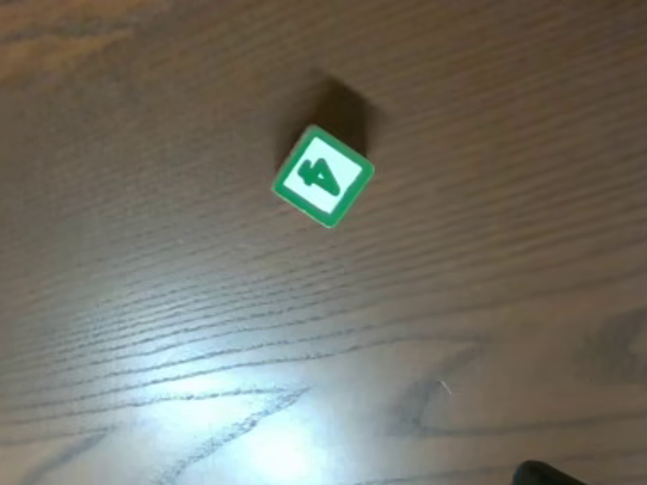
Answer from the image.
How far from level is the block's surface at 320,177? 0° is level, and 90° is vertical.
0°
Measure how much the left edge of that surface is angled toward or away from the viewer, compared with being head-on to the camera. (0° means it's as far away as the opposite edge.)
2° toward
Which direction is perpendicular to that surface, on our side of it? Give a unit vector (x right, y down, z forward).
x=0.03, y=0.23, z=-0.97
